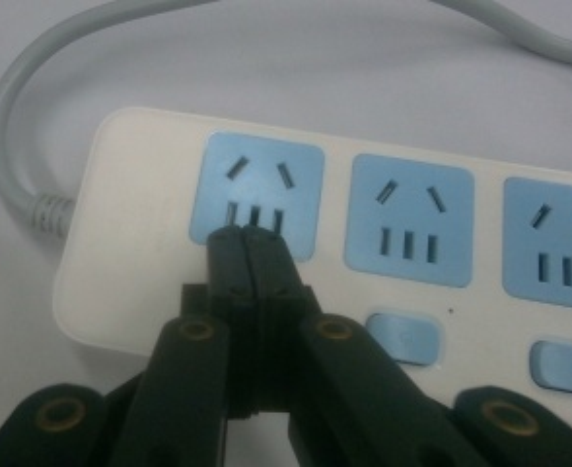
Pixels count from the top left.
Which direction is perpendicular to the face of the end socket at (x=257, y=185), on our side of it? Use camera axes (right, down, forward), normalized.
x=0.16, y=-0.24, z=-0.96
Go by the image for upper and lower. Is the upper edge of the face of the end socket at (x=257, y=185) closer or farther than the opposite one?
Farther.
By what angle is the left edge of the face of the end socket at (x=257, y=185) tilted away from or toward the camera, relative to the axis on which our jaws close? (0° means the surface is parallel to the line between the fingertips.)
2 degrees away.
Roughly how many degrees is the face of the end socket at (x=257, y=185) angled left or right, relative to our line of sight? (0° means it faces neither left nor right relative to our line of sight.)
6 degrees right.
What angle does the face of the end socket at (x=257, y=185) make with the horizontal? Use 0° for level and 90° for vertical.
1 degree.
